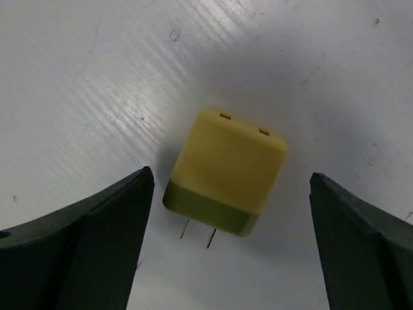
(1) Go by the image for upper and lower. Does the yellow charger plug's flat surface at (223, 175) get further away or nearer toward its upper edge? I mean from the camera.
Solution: nearer
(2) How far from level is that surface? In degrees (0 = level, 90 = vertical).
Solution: 4°
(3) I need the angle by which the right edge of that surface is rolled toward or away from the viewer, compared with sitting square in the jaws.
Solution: 0°
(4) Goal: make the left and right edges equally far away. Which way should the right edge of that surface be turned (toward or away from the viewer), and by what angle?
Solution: turn it away from the viewer by 5°
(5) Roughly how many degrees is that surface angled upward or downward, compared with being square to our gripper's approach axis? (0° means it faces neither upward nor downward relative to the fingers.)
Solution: upward by 40°
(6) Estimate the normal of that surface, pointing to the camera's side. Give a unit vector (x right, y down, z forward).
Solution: x=-0.13, y=0.23, z=-0.97
